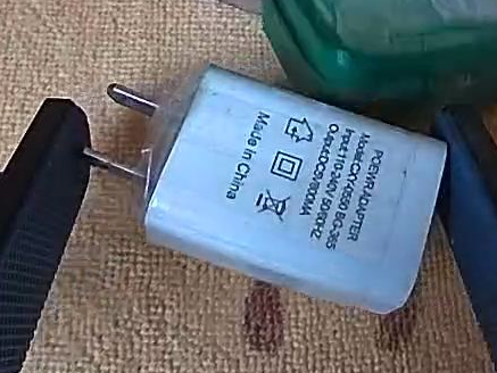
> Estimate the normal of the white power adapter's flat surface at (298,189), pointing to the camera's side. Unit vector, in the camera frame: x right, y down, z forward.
(0.04, -0.28, -0.96)
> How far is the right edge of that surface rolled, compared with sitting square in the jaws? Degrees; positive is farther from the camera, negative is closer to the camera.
2
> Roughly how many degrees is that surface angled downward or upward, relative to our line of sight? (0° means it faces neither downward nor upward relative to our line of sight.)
Up by 16°
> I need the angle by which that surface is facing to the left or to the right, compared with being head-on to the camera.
Right by 6°
